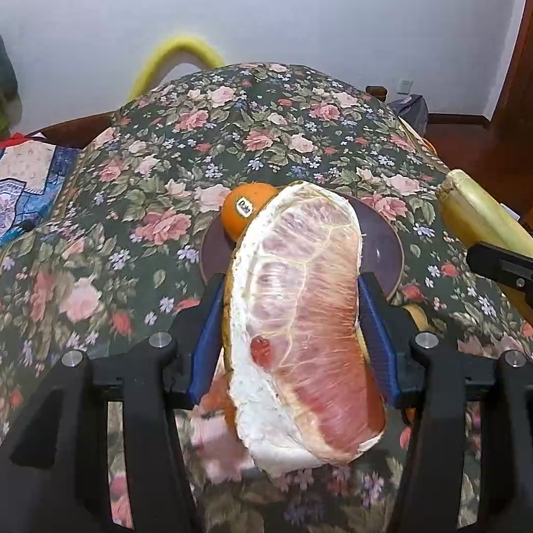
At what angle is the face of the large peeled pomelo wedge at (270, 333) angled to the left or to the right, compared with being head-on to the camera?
right by 16 degrees
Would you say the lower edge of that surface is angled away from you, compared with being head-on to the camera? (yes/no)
no
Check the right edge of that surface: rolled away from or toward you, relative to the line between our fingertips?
away
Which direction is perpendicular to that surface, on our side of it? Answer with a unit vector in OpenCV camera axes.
[0.26, -0.40, -0.88]
